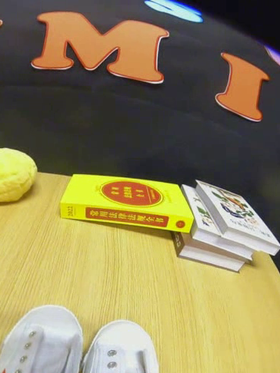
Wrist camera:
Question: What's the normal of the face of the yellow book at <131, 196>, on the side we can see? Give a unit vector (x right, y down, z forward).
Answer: (0.12, -0.91, -0.41)

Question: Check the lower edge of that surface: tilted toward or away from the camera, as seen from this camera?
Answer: toward

